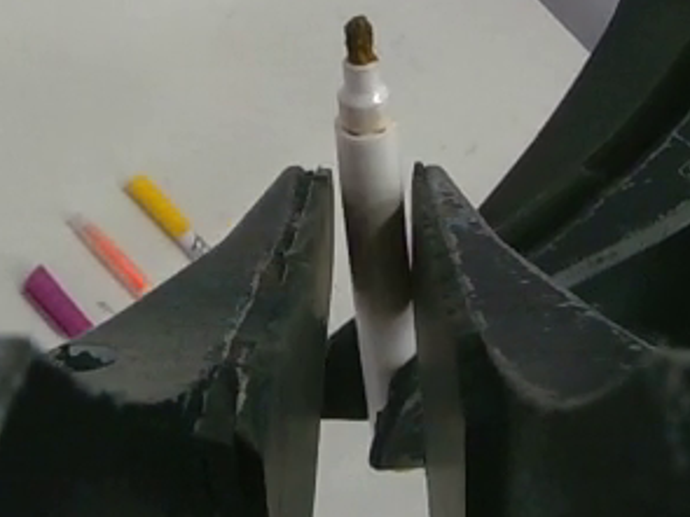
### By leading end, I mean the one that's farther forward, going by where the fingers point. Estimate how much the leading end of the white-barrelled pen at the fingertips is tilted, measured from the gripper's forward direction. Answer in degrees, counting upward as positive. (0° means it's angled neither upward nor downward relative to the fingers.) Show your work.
Ends: upper <357, 17>; lower <392, 420>
Axis, lower to upper (right, down, forward): [-0.09, -0.80, -0.59]
Fingers: [0.03, -0.88, 0.48]
Result: 65

